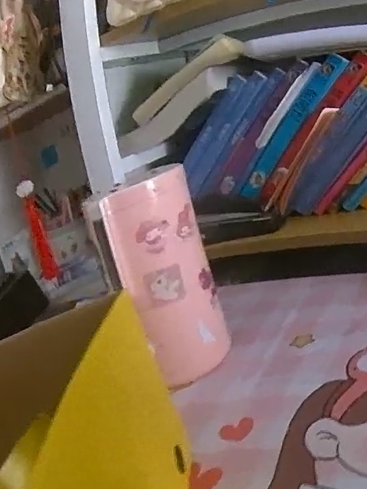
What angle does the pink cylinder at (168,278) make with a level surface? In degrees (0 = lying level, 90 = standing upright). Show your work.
Ends: upper (137,179); lower (206,376)
Axis, lower to upper (right, down, forward): x=-0.34, y=-0.92, z=-0.21
Up: x=-0.29, y=-0.93, z=-0.24
Result: 87°
